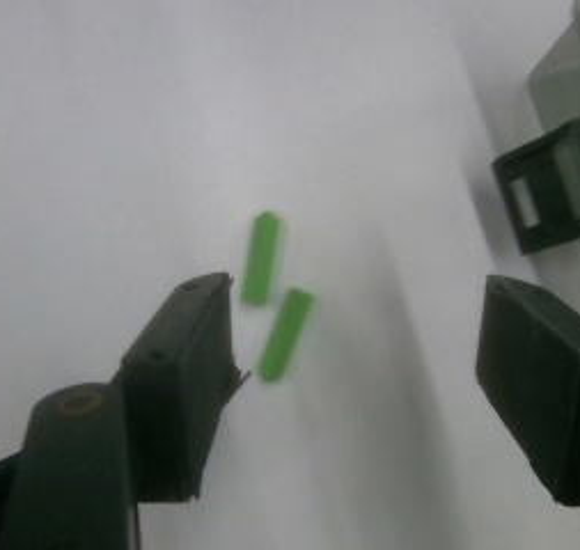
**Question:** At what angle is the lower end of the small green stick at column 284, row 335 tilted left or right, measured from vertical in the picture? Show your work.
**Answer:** Ends: lower column 265, row 381; upper column 303, row 290
Result: 23 degrees left

